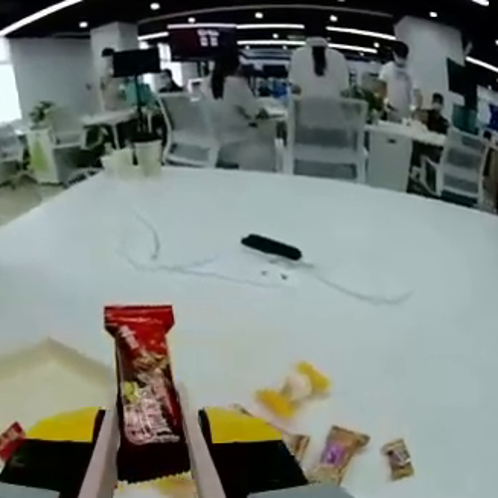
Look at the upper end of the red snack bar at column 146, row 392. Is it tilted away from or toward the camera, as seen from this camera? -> away
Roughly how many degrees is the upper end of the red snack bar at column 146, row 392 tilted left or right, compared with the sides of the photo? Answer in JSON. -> {"direction": "left", "degrees": 7}
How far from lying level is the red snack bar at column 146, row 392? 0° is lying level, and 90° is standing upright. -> 5°
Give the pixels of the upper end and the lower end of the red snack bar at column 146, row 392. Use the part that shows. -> column 137, row 303 and column 157, row 480
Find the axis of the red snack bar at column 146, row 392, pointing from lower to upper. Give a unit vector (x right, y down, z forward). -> [-0.34, -0.54, 0.77]
